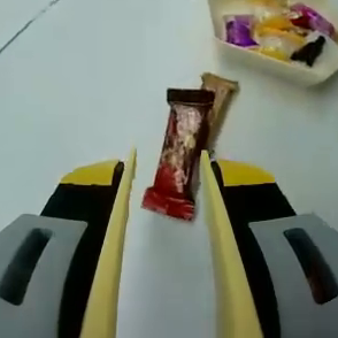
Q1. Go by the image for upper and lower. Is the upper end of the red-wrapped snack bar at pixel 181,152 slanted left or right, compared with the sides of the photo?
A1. right

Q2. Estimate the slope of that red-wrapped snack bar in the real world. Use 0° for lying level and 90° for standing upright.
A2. 18 degrees

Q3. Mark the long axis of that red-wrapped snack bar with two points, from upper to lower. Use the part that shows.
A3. 194,88 and 166,216

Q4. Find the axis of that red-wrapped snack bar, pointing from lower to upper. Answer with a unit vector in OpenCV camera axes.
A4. x=0.22, y=-0.97, z=0.06

